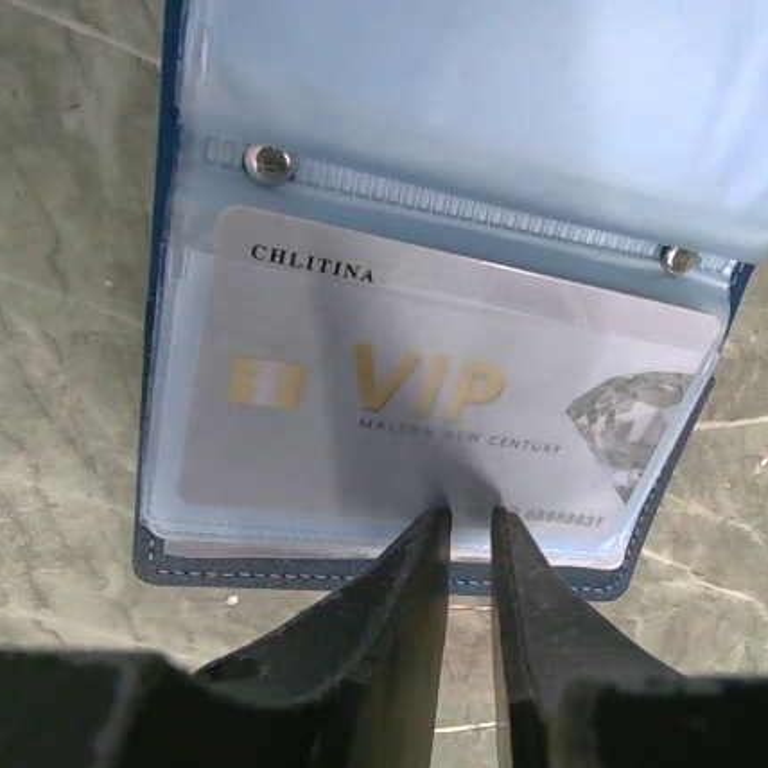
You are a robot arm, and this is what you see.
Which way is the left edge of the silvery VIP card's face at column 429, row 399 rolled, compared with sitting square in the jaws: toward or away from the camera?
toward the camera
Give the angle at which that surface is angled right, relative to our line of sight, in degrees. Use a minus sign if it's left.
9
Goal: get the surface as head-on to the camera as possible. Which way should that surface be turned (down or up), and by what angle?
turn it 27° up
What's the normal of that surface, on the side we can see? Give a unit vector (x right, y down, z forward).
[0.09, 0.43, -0.90]
